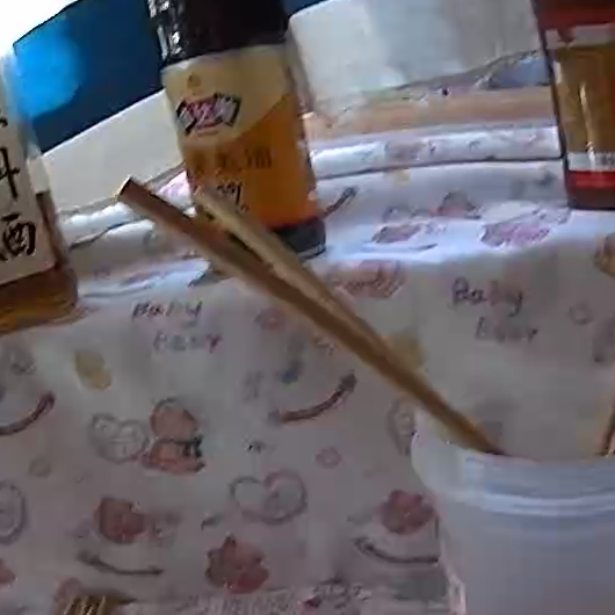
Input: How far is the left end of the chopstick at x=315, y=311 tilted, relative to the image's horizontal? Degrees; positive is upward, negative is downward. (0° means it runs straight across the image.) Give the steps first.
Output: Ends: left x=124, y=184; right x=497, y=451
Result: 35
